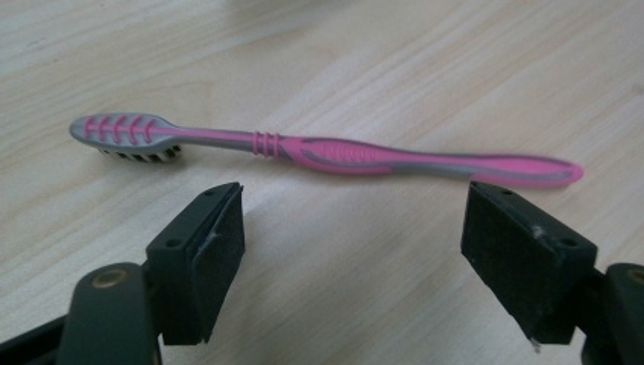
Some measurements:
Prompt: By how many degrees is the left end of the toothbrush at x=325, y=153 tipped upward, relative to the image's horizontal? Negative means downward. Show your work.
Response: Ends: left x=70, y=129; right x=582, y=178
Result: 6

